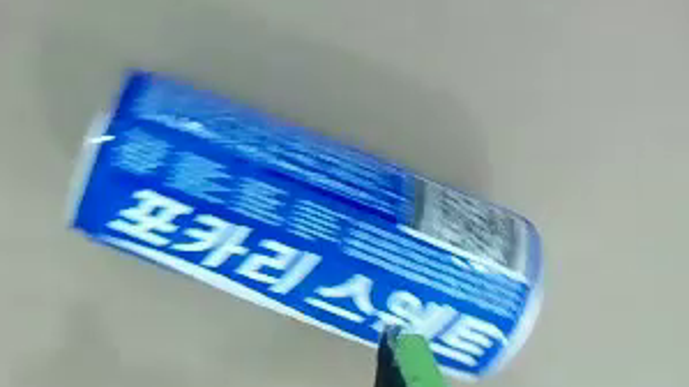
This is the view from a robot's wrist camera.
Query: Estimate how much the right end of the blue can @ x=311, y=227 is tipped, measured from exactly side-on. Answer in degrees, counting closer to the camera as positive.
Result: -11
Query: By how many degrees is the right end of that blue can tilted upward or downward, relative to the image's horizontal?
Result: 20 degrees downward
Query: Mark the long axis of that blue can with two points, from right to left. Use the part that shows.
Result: x=539, y=307 and x=83, y=145
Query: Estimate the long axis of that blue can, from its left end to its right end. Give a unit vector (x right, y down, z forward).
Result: x=0.92, y=0.33, z=0.20
